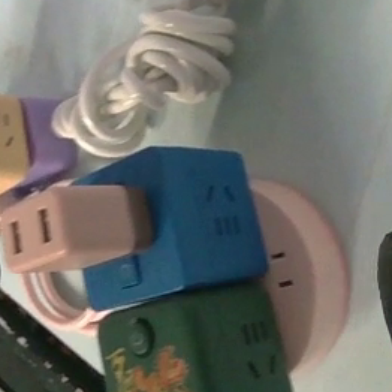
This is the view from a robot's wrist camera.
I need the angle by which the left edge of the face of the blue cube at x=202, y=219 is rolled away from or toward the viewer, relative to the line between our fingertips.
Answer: toward by 48°
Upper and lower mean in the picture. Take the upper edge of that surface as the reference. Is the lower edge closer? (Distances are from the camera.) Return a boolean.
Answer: true
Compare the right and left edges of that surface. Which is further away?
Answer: right
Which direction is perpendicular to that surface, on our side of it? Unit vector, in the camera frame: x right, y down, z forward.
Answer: (0.74, -0.22, -0.63)
